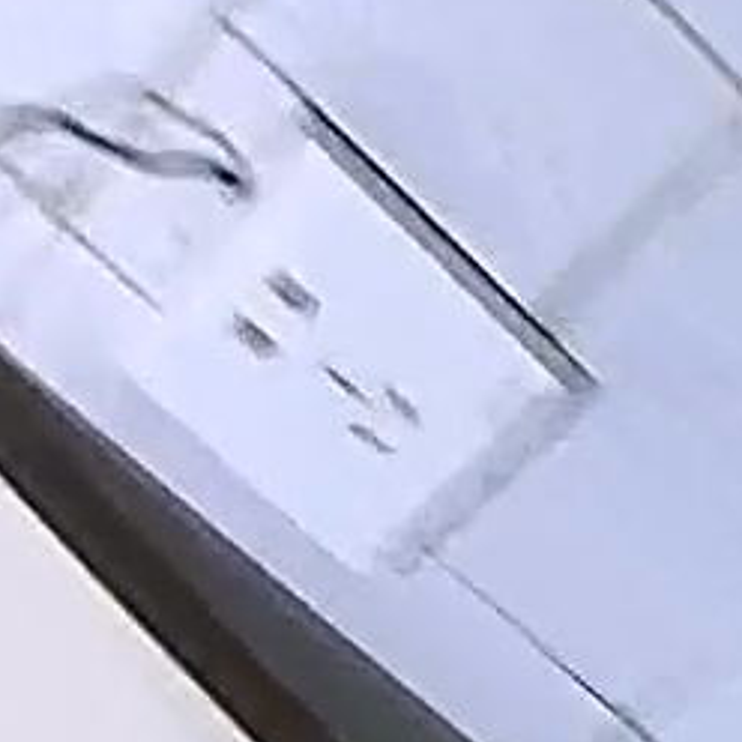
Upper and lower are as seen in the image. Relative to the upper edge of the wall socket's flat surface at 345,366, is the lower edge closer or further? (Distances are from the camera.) further
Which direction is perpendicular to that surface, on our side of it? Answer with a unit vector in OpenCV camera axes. [-0.42, 0.51, -0.75]
